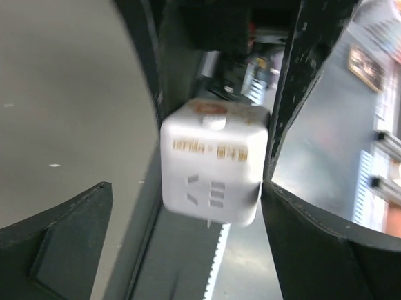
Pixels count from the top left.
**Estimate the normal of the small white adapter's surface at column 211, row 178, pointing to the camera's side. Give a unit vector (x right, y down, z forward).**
x=-0.28, y=0.42, z=-0.86

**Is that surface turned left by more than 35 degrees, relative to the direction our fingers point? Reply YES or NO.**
NO

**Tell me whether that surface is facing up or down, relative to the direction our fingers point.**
Up

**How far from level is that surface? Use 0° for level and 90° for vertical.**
57 degrees

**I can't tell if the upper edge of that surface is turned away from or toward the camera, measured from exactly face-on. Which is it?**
Toward the camera

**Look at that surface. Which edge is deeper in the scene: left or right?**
The left edge

